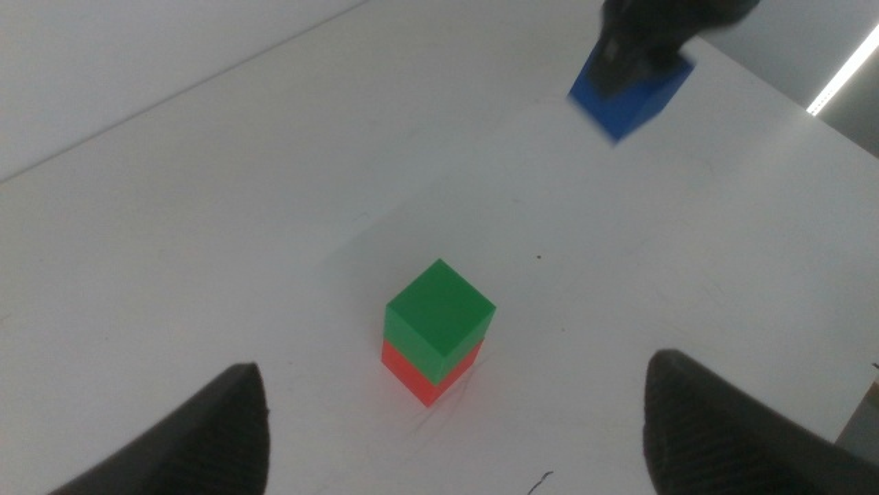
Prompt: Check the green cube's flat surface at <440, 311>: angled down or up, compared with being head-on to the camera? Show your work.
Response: Normal (right, down, forward): (0.06, -0.38, -0.92)
Result: up

